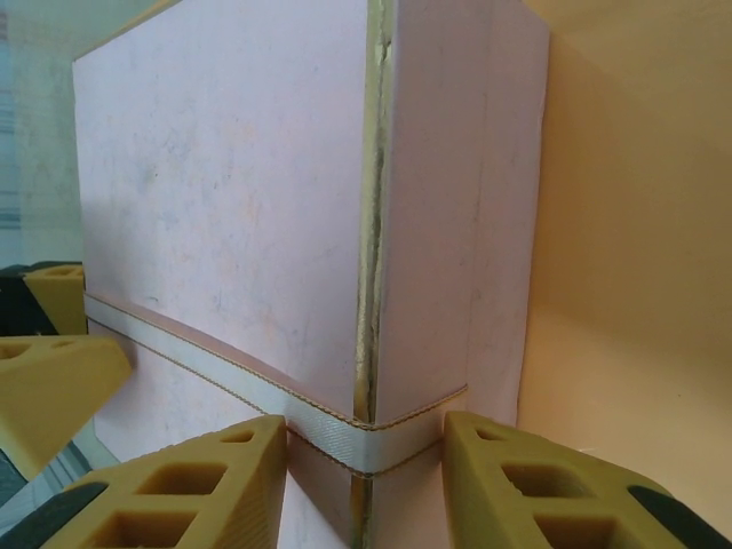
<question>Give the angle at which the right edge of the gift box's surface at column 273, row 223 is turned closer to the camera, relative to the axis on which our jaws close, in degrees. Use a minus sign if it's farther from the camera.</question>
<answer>41</answer>
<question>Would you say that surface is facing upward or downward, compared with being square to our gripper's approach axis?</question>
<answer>up</answer>
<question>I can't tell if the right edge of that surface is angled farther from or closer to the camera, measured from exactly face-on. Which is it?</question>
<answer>closer</answer>
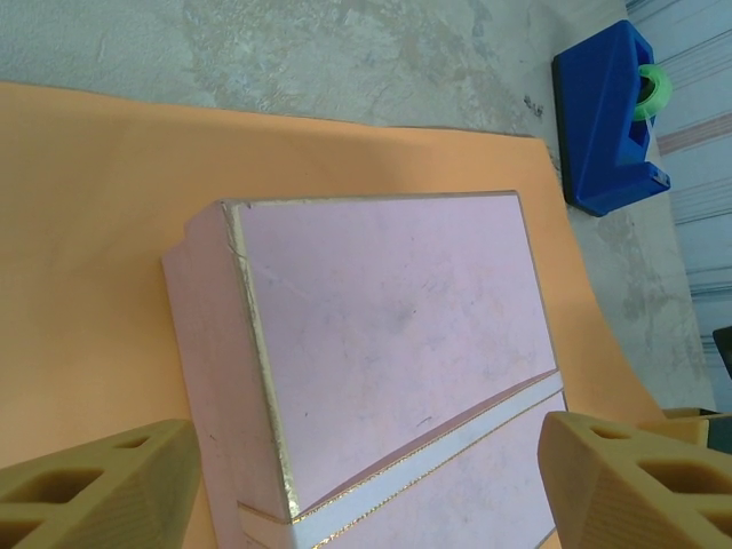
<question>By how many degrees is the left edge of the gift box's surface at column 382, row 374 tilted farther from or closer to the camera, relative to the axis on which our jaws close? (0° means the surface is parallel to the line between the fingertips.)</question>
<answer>39° closer</answer>
